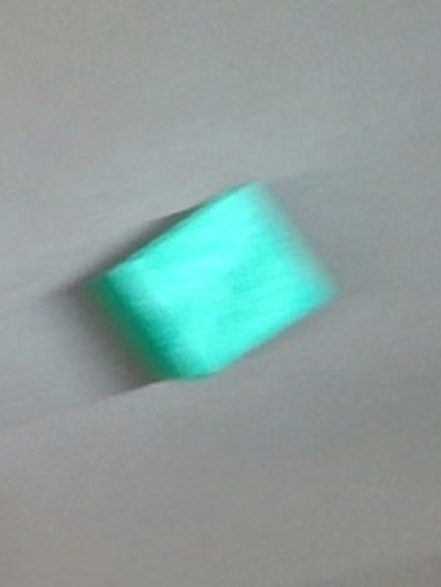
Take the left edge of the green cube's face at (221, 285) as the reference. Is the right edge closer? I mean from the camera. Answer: no
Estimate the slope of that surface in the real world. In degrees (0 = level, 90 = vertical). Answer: 2°
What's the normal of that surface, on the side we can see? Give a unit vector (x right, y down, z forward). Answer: (0.28, -0.06, -0.96)
